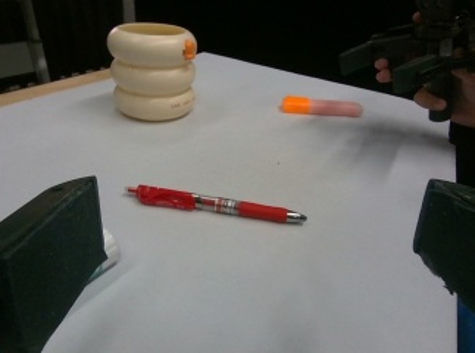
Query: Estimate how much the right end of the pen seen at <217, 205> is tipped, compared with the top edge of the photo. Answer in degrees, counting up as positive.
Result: -8
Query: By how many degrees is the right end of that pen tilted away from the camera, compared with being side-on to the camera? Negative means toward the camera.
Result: -6
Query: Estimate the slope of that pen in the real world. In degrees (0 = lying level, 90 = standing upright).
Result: 0°
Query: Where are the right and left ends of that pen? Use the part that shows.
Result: <306, 218> and <126, 192>
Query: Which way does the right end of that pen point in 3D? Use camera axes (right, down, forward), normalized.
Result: [0.99, 0.14, -0.04]
